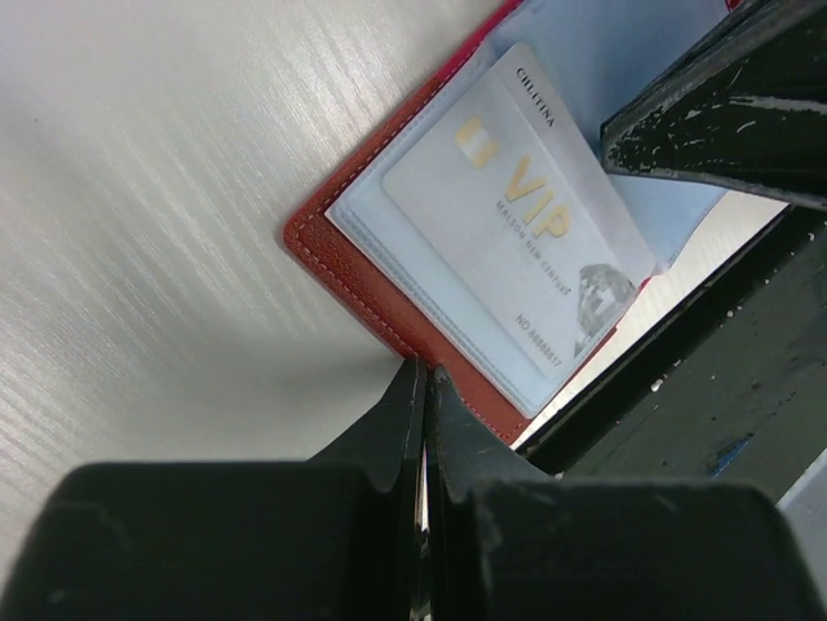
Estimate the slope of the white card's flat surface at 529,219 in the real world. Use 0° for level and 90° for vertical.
4 degrees

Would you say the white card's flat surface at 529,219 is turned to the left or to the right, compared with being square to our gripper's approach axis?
right

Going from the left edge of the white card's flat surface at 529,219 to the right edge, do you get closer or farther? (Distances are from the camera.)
farther

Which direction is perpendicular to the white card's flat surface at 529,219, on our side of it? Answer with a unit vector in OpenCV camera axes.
x=0.37, y=0.17, z=-0.91

